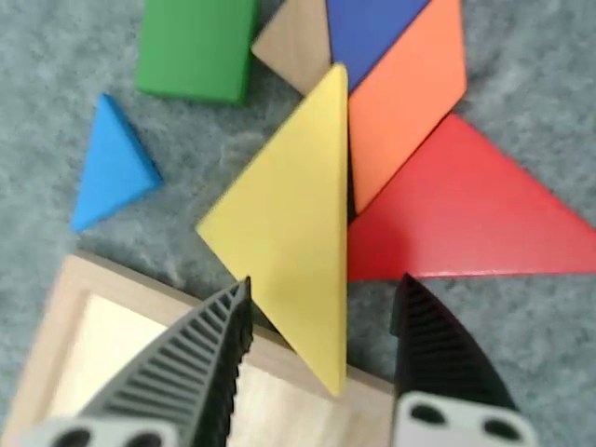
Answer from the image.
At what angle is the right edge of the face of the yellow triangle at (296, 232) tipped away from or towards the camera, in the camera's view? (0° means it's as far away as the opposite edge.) Towards by 22 degrees.
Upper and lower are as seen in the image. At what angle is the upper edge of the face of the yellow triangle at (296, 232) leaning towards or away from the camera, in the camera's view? Towards by 6 degrees.
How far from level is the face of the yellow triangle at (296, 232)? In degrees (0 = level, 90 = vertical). 15 degrees.
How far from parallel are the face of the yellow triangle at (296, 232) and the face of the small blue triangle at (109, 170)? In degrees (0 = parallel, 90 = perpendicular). 14 degrees.
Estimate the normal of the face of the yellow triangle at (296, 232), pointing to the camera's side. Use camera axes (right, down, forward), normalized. (-0.38, 0.07, -0.92)
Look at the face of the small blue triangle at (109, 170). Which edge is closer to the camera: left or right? Right.
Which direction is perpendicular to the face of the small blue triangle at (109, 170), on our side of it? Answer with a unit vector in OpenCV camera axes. (-0.14, 0.11, -0.98)
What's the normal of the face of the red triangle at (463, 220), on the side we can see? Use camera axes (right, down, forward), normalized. (-0.15, 0.11, -0.98)
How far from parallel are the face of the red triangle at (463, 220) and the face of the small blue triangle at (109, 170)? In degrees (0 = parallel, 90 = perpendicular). 1 degree.
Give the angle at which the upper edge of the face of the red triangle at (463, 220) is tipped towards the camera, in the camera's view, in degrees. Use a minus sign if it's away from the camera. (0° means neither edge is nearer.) 6
